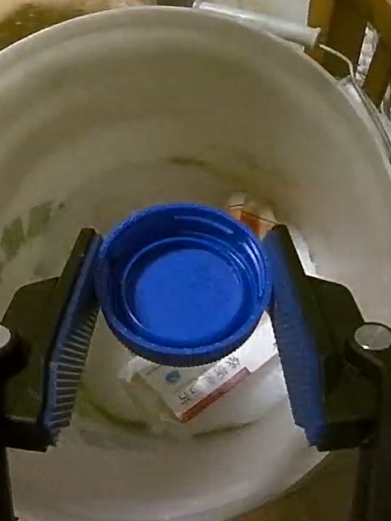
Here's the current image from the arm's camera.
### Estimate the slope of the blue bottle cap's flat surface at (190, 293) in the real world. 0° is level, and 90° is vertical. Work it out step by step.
Normal (right, down, forward): (-0.02, -0.43, -0.90)
Up: (-0.18, -0.17, -0.97)
Result: 18 degrees

